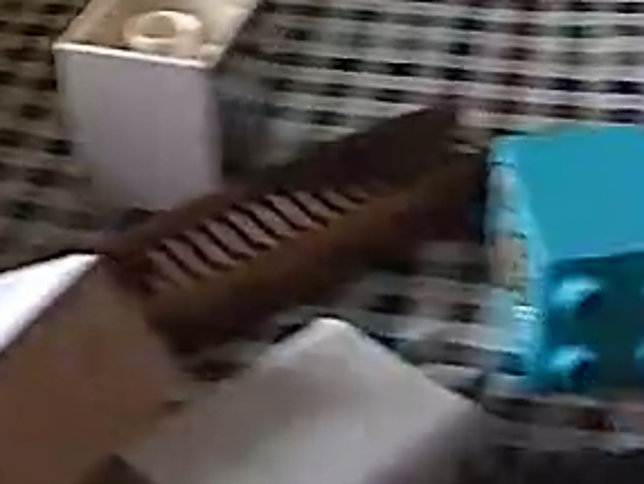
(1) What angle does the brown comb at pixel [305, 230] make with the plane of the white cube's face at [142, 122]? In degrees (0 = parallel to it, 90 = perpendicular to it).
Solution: 52 deg
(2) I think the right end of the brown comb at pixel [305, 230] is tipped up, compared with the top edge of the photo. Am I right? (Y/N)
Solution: Y
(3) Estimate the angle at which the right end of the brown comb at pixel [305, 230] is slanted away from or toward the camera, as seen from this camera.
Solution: 24 deg away
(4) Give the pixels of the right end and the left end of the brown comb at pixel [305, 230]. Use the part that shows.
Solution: [479, 142] and [129, 314]
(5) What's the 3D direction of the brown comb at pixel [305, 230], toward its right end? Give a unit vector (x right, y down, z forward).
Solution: (0.81, -0.41, 0.41)
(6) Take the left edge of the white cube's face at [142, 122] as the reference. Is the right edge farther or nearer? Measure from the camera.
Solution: Nearer
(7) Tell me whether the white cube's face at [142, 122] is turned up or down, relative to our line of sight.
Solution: Down
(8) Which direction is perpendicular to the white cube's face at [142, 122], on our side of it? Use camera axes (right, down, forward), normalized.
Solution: (-0.30, 0.57, -0.77)
